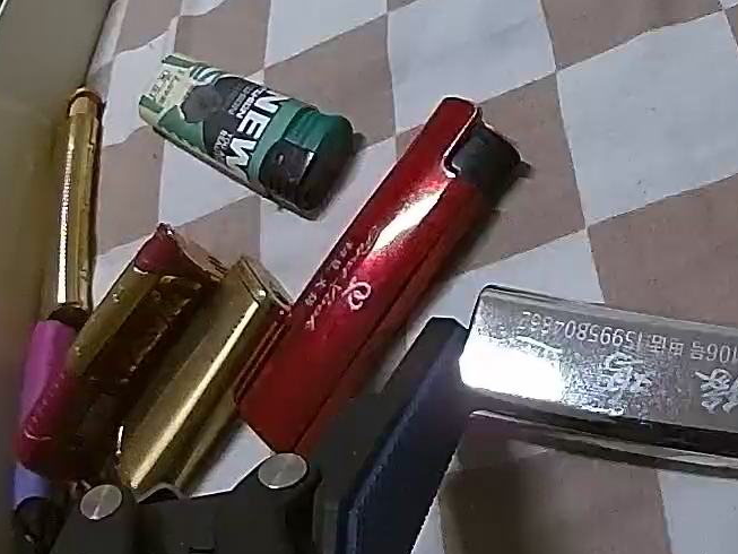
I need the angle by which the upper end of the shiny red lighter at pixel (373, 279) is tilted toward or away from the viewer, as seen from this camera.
5 degrees toward
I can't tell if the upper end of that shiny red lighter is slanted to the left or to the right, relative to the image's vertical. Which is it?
right
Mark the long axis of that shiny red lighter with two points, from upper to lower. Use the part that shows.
(494, 122) and (263, 441)
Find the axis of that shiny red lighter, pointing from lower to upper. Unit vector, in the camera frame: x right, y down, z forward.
[0.60, -0.79, -0.09]
